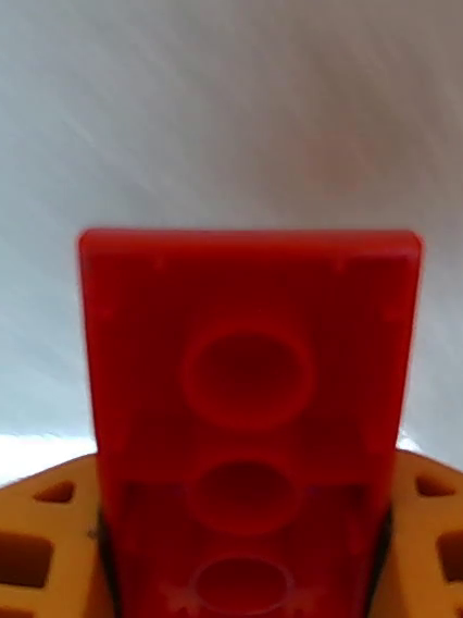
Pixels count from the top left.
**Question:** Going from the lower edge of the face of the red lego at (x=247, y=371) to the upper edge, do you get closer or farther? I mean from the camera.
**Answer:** closer

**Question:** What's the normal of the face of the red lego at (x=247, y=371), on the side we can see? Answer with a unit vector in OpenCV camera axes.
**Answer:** x=-0.01, y=0.36, z=-0.93

